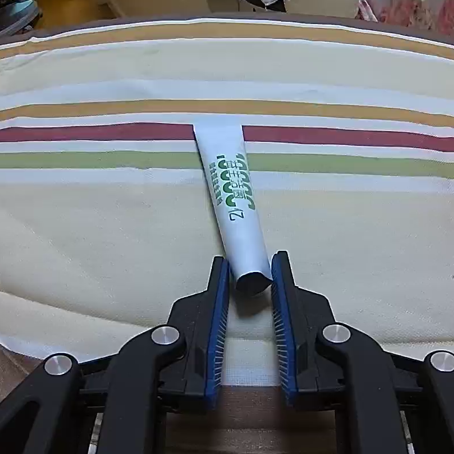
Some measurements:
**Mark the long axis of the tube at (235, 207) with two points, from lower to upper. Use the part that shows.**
(255, 295) and (215, 118)

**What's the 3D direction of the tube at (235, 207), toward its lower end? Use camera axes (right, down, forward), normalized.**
x=0.16, y=0.79, z=-0.59

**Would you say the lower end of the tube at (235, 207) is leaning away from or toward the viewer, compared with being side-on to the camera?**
Toward.

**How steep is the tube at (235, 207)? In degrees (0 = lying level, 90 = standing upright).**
5 degrees.

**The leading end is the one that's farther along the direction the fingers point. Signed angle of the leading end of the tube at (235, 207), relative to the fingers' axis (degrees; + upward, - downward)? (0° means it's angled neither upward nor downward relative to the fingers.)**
31

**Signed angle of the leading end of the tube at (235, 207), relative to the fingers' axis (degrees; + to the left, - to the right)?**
13

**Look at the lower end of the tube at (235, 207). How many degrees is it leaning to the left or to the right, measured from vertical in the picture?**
13 degrees right.

